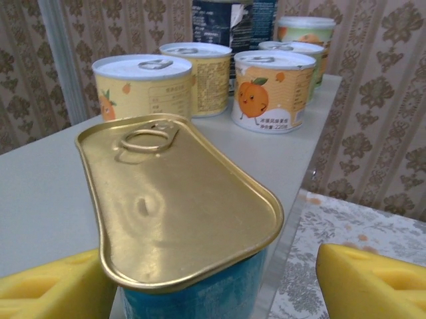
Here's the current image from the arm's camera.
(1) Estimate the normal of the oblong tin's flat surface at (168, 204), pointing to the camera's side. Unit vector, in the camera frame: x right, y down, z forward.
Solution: x=0.03, y=-0.84, z=-0.53
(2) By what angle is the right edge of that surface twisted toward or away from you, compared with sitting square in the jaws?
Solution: 2 deg away from me
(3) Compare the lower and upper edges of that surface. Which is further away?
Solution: the upper edge
